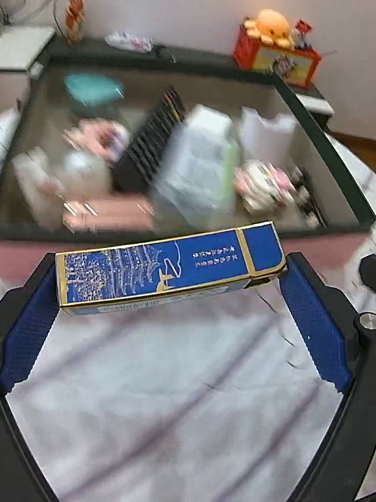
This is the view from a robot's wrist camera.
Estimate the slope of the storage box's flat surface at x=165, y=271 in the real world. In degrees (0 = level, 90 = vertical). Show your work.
Normal (right, down, forward): (0.12, -0.38, -0.92)
Up: (0.22, -0.52, -0.83)
Result: 11 deg

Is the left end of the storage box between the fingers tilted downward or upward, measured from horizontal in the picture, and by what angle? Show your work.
Ends: left x=56, y=286; right x=283, y=248
Result: 9 deg down

